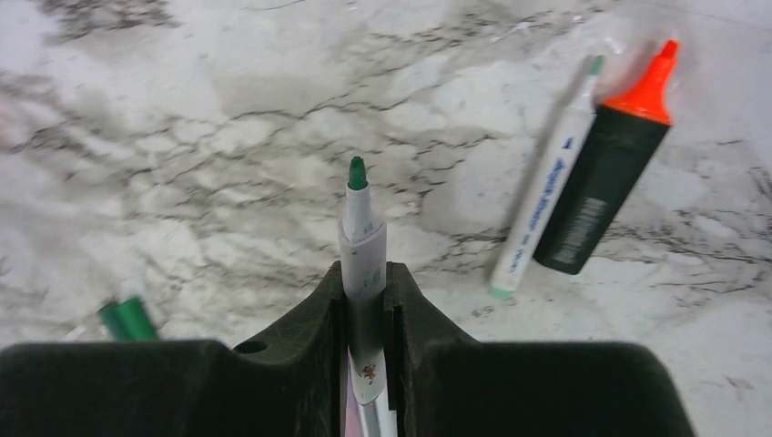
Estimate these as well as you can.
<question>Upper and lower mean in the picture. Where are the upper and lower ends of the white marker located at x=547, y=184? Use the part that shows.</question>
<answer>x=604, y=56 and x=497, y=297</answer>
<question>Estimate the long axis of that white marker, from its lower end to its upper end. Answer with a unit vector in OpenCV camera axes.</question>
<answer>(0.26, -0.89, -0.38)</answer>
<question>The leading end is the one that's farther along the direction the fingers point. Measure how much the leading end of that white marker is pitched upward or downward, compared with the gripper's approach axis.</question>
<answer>Up by 63 degrees</answer>
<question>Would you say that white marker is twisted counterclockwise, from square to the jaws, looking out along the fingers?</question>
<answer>No</answer>
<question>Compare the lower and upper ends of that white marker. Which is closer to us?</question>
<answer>Upper</answer>
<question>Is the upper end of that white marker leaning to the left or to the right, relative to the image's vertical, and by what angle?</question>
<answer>Right by 24 degrees</answer>
